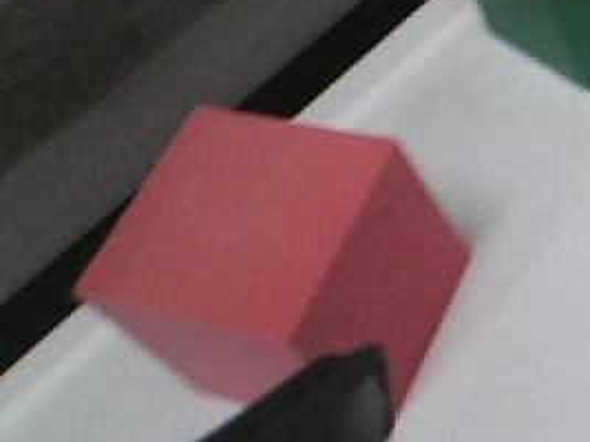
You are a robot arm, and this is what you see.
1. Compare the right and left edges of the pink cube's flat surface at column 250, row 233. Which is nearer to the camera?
right
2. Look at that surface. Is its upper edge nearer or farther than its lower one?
farther
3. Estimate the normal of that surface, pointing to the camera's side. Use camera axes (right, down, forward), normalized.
[-0.40, -0.54, -0.74]
